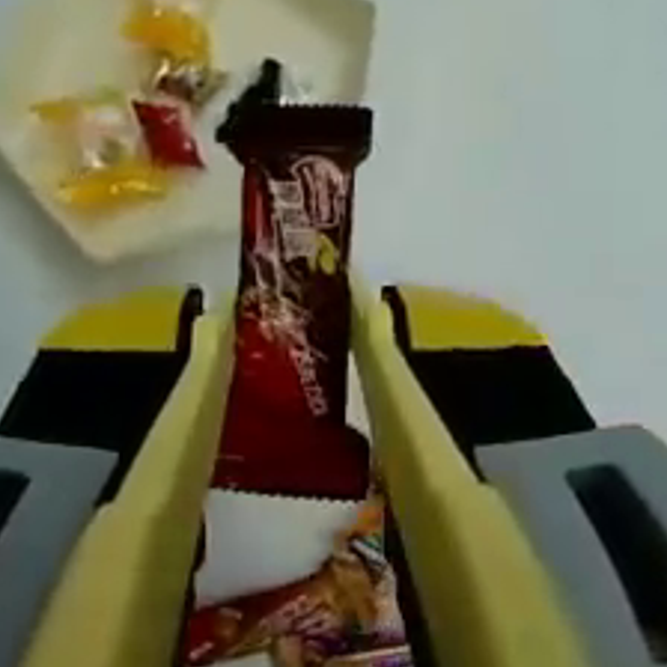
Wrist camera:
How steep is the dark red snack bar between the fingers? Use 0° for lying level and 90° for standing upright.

7 degrees

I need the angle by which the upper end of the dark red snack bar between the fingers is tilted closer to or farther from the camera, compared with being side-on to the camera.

11 degrees farther

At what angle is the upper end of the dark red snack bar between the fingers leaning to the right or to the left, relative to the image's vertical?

1 degree right

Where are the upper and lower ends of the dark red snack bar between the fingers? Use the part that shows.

(296,105) and (290,500)

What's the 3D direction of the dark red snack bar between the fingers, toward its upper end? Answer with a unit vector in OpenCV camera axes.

[-0.01, -0.99, 0.13]

